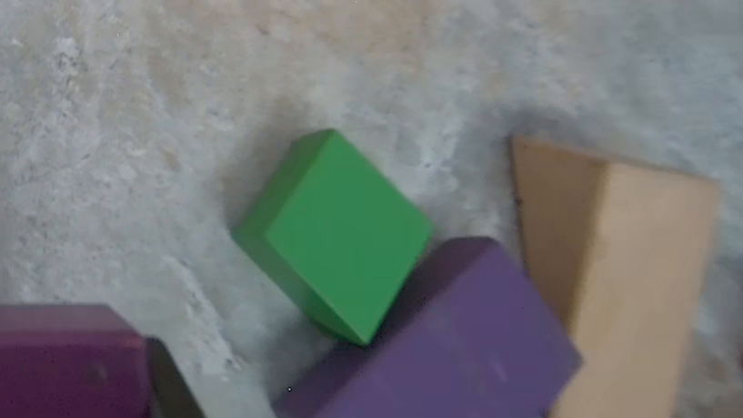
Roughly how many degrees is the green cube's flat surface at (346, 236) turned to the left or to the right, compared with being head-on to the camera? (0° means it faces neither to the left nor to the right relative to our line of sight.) To the right by 33 deg.
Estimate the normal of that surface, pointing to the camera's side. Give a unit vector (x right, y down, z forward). x=0.58, y=-0.05, z=-0.81
